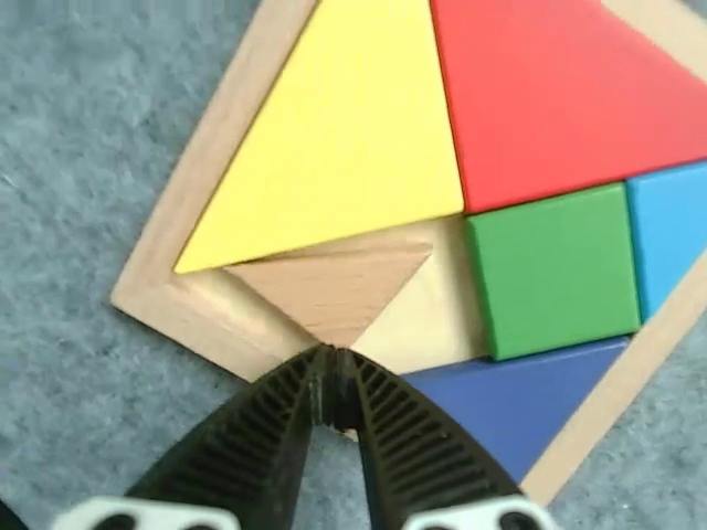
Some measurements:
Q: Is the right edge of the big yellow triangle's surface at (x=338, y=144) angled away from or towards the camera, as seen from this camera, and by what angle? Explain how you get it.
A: Normal (right, down, forward): x=-0.05, y=0.24, z=-0.97
Result: 4° towards
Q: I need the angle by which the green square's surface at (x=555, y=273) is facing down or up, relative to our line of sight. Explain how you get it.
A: Normal (right, down, forward): x=-0.03, y=0.24, z=-0.97
Result: 15° down
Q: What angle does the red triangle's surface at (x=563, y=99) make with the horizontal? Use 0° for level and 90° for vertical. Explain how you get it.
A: Normal (right, down, forward): x=-0.02, y=0.22, z=-0.97
Up: x=-0.03, y=0.23, z=-0.97
Result: 0°
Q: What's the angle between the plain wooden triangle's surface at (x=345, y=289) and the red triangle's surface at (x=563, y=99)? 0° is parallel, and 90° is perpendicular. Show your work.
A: Normal (right, down, forward): x=0.01, y=0.17, z=-0.99
Other normal: x=-0.02, y=0.22, z=-0.97
Result: 4°
